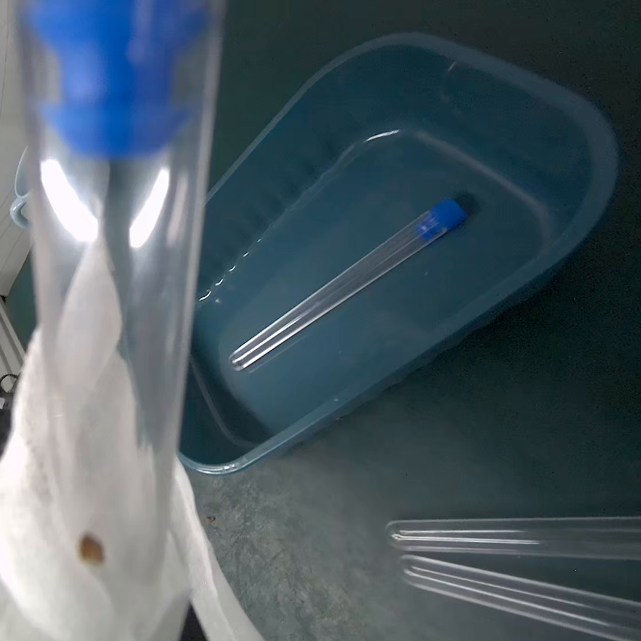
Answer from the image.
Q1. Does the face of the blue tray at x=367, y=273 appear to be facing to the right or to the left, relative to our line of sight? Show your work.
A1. Normal (right, down, forward): (-0.33, -0.27, -0.91)
Result: left

